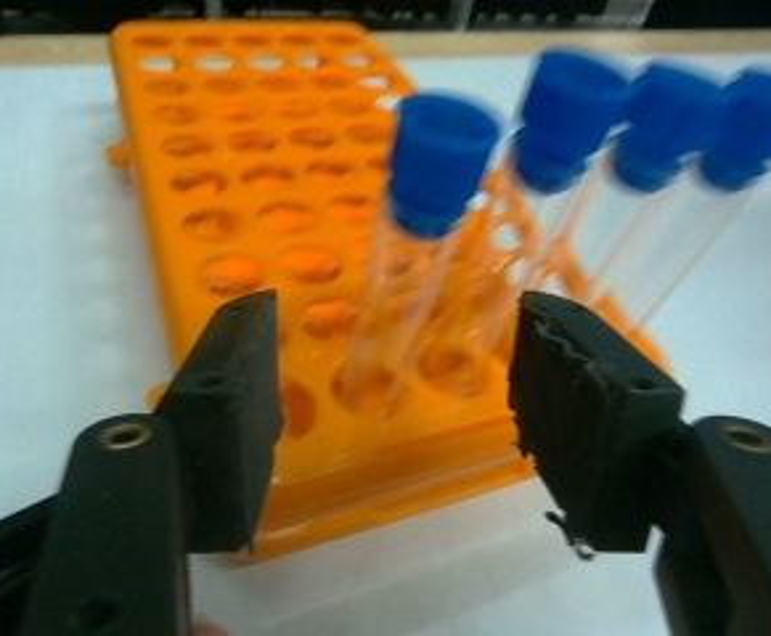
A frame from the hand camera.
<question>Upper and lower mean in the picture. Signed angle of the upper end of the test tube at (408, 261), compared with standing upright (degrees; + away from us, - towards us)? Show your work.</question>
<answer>Ends: upper (455, 97); lower (363, 415)
Axis, lower to upper (right, down, forward): x=0.18, y=-0.64, z=-0.75
Up: x=0.17, y=-0.69, z=-0.71
Result: -4</answer>
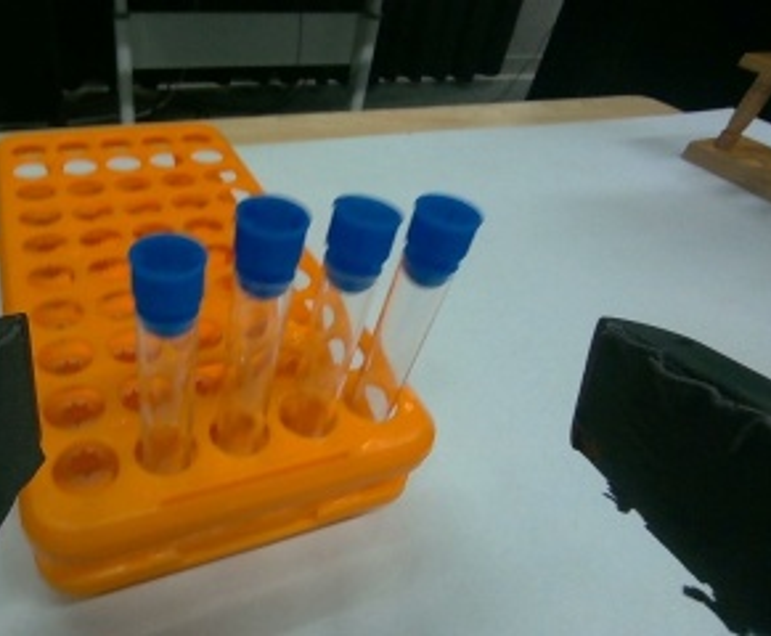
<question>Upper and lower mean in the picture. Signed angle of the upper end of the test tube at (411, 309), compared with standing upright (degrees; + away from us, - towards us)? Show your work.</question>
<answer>Ends: upper (455, 197); lower (368, 417)
Axis, lower to upper (right, down, forward): x=0.25, y=-0.72, z=-0.65
Up: x=0.23, y=-0.75, z=-0.62
Result: -2</answer>
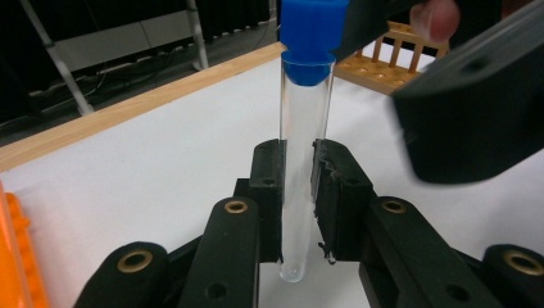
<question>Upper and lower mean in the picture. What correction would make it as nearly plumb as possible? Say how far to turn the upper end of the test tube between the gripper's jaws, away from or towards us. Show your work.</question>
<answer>Ends: upper (307, 52); lower (292, 281)
Axis, lower to upper (right, down, forward): x=-0.01, y=-0.83, z=-0.55
Up: x=-0.04, y=-0.74, z=-0.67
Result: turn it towards us by 8°</answer>
